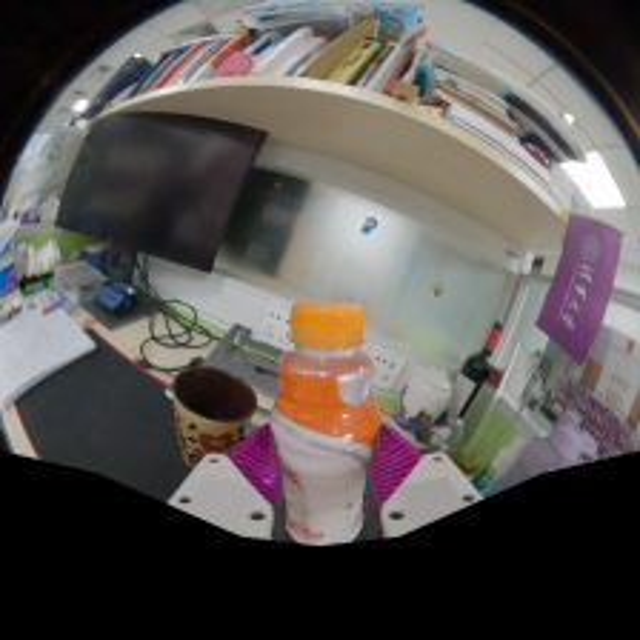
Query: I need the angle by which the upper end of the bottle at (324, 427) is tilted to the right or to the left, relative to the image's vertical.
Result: 0°
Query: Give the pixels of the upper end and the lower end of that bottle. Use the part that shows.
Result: (324, 303) and (323, 544)
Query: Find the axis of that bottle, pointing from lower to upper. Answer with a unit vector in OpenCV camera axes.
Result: [0.00, -1.00, -0.04]
